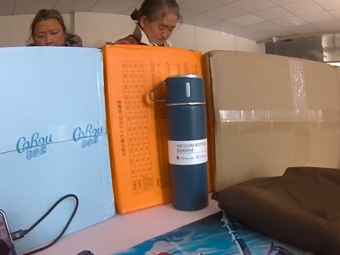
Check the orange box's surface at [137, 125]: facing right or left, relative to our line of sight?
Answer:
right
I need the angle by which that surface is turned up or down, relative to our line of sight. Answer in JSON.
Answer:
{"direction": "up", "degrees": 2}
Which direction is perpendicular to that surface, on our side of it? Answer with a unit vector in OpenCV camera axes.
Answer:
[0.52, -0.02, -0.85]
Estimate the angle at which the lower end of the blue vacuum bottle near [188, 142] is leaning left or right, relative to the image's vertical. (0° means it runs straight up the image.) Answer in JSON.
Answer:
{"direction": "right", "degrees": 3}
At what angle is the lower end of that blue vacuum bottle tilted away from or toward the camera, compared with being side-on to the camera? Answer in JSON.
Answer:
{"direction": "away", "degrees": 7}
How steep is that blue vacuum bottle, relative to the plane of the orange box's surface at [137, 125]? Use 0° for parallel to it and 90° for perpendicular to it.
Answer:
2°
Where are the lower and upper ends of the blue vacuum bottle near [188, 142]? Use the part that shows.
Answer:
[191, 210] and [184, 74]
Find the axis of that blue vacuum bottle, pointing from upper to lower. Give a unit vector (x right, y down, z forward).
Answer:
[0.06, 1.00, 0.06]
